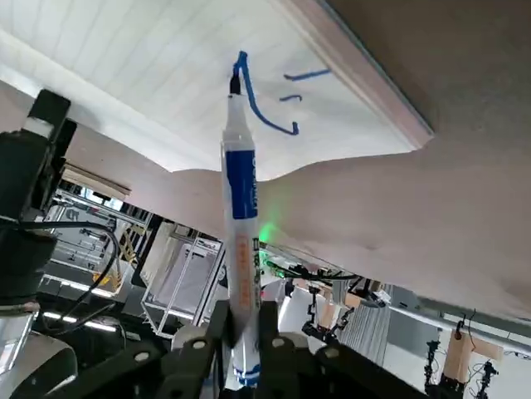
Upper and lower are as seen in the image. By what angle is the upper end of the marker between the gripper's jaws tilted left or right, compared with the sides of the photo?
Left by 2°
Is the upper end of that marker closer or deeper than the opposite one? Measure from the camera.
Closer
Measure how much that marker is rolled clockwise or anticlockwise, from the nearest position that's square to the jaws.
Anticlockwise by 1°
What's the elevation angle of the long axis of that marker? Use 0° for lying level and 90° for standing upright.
58°
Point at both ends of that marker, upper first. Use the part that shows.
(234, 71) and (247, 386)
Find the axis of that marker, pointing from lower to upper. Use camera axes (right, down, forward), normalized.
x=-0.03, y=-0.98, z=-0.17
